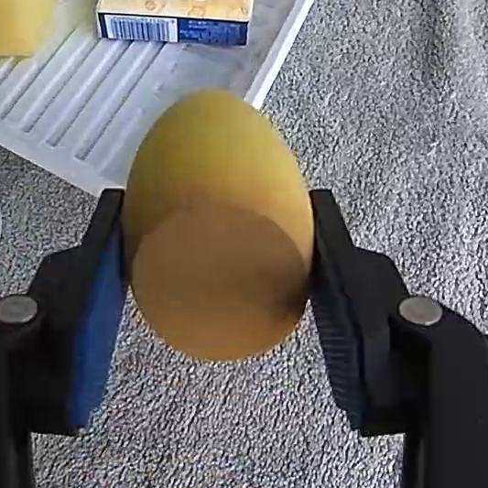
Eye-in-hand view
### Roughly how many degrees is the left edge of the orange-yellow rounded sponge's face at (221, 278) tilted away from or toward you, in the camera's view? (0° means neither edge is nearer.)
4 deg away from me

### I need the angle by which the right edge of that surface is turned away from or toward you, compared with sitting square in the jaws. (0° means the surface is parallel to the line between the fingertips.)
4 deg toward me

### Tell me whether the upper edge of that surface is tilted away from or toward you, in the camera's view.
toward me

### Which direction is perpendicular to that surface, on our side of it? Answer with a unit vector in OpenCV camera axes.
[-0.01, 0.53, -0.85]

